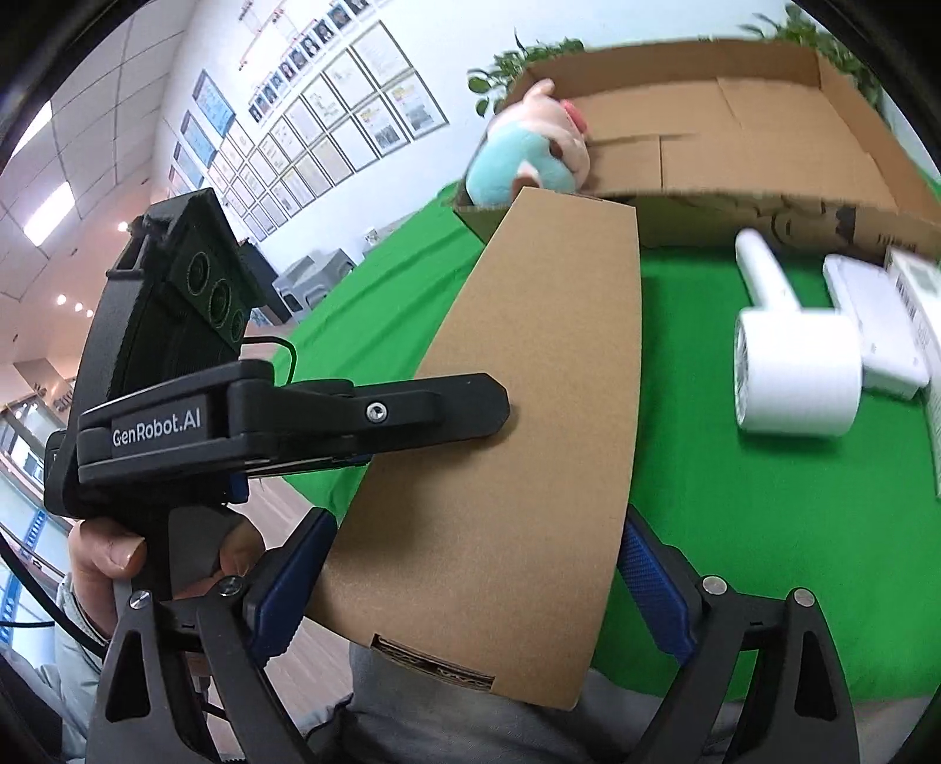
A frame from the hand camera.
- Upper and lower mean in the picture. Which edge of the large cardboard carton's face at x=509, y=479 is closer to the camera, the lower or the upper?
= The lower edge.
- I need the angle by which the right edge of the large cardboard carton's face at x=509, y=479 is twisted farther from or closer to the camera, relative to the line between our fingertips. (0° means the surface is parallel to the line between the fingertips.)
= 4° closer to the camera.
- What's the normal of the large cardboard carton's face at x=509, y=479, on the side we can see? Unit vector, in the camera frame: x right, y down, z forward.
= [-0.06, -0.57, -0.82]
